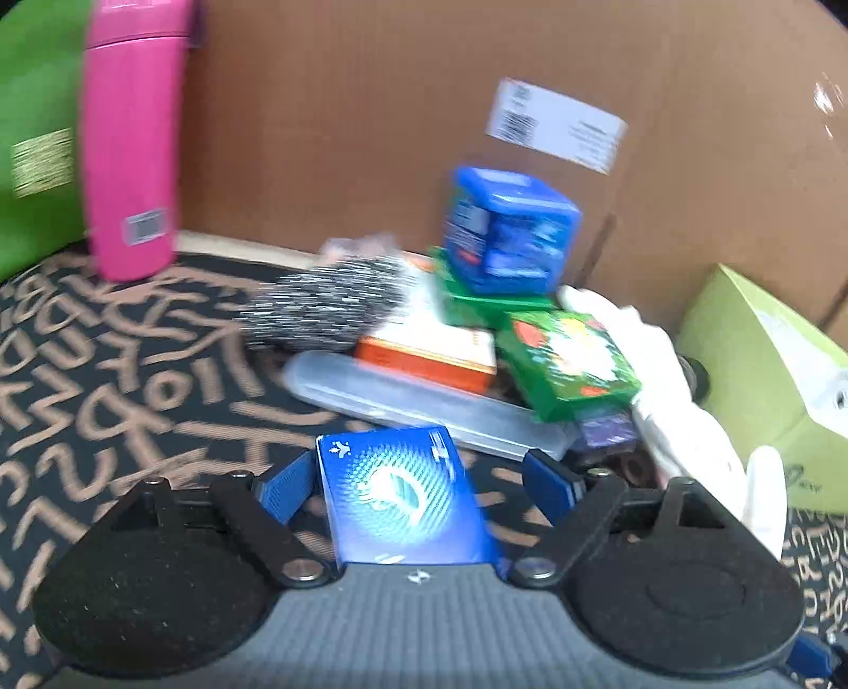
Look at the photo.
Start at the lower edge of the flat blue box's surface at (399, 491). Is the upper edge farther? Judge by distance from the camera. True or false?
True
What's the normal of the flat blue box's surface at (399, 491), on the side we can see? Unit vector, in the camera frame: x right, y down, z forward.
x=0.12, y=-0.70, z=-0.70
